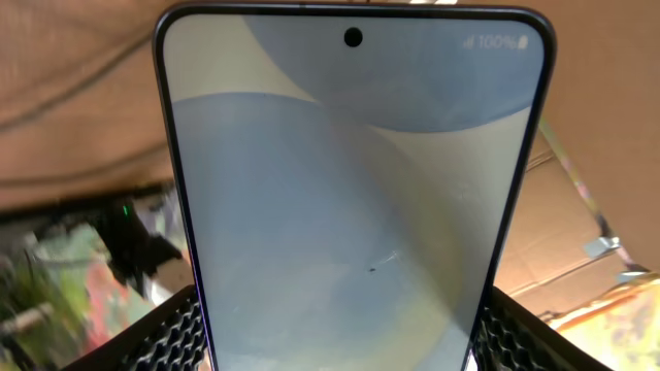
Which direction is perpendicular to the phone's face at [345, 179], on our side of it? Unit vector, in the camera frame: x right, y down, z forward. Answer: x=-0.04, y=0.39, z=-0.92
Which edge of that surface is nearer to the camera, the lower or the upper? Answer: the upper edge
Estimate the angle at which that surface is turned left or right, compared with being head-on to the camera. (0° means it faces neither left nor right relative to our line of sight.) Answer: 0 degrees
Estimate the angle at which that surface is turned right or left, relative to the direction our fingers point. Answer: left by 2 degrees
